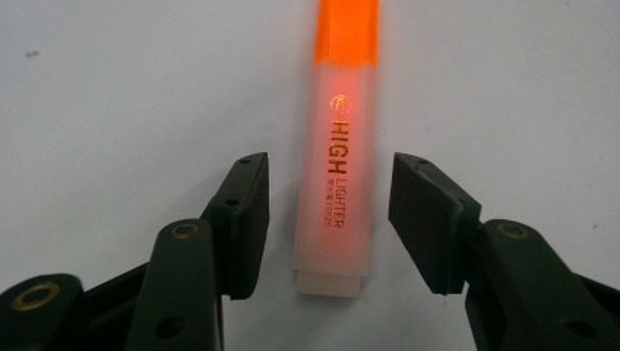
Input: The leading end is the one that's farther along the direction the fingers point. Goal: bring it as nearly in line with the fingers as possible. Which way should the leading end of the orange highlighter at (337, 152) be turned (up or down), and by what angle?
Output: Turn it 66 degrees down.
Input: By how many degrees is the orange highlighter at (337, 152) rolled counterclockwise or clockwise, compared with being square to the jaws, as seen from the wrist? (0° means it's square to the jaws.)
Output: 4 degrees clockwise.
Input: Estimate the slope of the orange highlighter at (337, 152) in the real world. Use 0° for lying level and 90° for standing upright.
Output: 4 degrees.
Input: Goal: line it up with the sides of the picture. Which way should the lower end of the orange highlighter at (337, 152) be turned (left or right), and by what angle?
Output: Turn it 3 degrees right.
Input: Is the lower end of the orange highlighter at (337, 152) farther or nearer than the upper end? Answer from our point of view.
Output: Nearer.
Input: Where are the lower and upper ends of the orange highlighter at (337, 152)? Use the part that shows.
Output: (329, 295) and (346, 0)
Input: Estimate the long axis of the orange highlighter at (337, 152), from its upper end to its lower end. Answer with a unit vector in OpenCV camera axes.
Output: x=-0.07, y=0.99, z=-0.11
